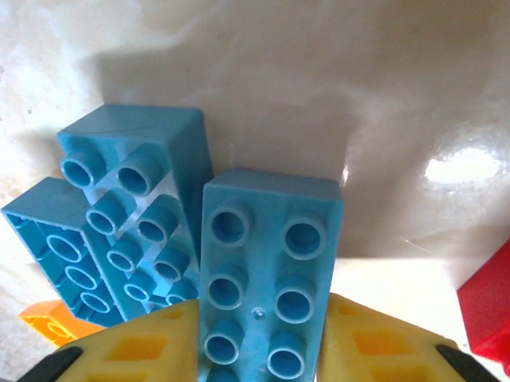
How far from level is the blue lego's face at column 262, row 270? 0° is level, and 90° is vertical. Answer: 21 degrees
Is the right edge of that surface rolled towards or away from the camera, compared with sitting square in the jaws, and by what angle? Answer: 13 degrees towards
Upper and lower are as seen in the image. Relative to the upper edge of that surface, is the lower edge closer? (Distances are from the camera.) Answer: no
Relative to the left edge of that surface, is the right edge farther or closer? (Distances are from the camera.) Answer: closer
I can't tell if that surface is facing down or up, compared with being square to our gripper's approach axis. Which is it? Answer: up
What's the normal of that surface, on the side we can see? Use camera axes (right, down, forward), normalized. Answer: (-0.22, 0.28, -0.94)
